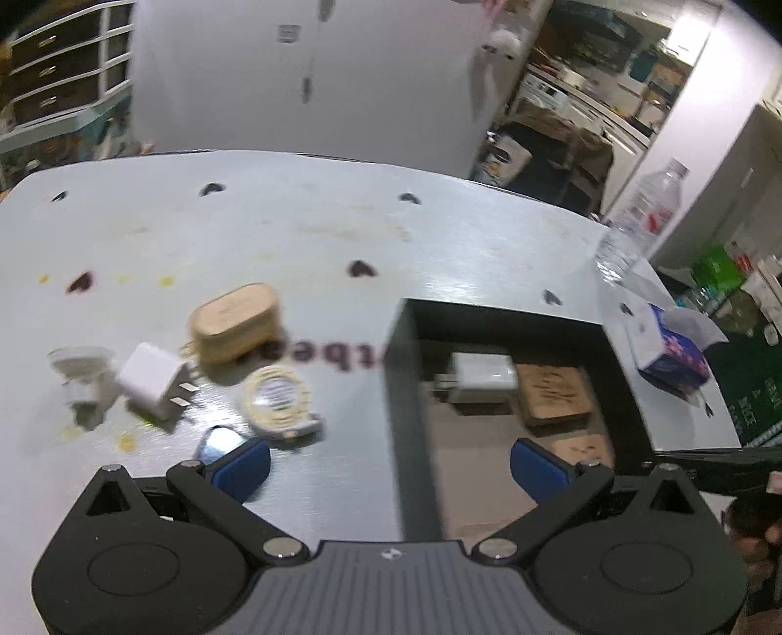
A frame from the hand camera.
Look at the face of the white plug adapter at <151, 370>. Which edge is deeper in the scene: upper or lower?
The upper edge
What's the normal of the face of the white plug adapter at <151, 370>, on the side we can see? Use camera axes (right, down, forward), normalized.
x=0.26, y=-0.64, z=-0.73
